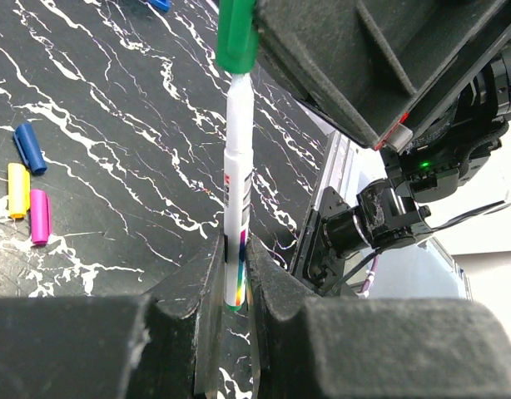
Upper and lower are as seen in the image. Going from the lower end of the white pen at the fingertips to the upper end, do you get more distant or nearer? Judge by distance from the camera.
Nearer

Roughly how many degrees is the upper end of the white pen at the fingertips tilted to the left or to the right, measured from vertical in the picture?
2 degrees right

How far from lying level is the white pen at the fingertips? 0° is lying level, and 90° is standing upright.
48 degrees

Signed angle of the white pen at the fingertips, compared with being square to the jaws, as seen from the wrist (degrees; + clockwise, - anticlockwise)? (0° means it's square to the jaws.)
2

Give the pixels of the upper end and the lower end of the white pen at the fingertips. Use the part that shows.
x=242, y=73 and x=233, y=310

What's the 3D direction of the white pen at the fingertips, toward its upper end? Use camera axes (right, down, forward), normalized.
(0.06, -0.78, -0.63)

